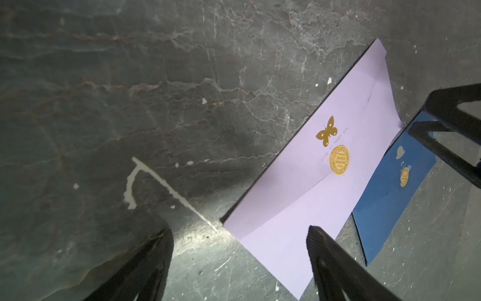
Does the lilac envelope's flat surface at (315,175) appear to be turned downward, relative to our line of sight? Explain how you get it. Normal (right, down, forward): (0.46, 0.15, -0.88)
Result: yep
